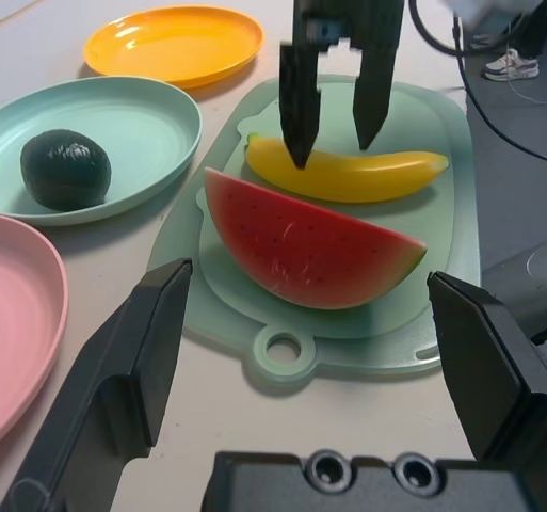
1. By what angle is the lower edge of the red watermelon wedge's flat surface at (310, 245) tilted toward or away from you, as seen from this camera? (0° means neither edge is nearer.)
away by 20 deg
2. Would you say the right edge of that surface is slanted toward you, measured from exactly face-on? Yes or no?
yes
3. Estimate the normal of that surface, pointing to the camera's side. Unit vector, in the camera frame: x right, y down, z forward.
[-0.55, 0.33, -0.77]
